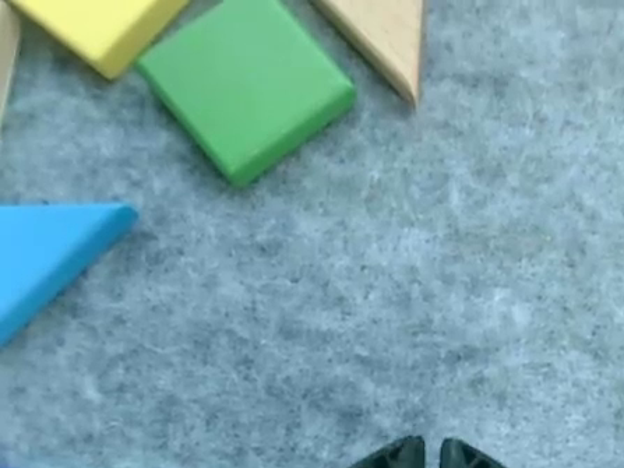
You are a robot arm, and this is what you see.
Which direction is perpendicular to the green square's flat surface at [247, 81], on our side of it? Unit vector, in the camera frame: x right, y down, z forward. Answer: (-0.18, -0.28, -0.94)
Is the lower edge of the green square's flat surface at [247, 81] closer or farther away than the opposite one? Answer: closer
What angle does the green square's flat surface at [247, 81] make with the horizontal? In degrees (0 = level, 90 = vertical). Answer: 1°
